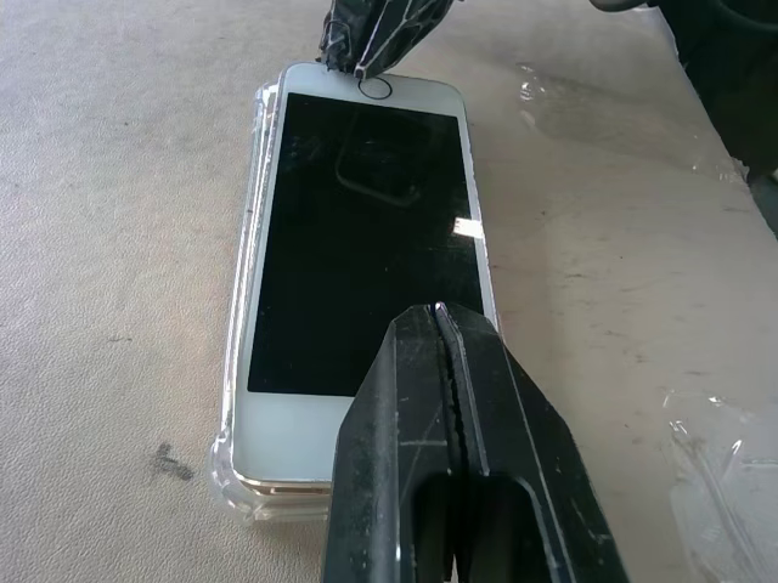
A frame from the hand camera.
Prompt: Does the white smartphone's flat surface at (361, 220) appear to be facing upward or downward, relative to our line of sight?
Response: up

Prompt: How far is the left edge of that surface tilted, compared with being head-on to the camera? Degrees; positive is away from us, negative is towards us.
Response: -11

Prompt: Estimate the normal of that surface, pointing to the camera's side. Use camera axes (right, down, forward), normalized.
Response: (0.20, -0.48, -0.85)

